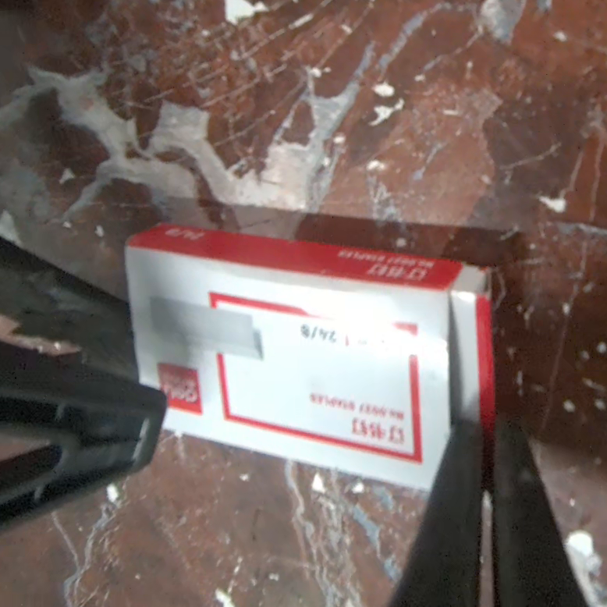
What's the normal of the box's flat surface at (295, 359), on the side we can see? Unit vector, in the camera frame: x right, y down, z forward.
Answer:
x=-0.51, y=0.43, z=-0.74
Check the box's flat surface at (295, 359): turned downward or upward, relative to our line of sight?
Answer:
Down.
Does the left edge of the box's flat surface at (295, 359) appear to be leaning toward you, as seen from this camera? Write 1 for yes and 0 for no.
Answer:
0
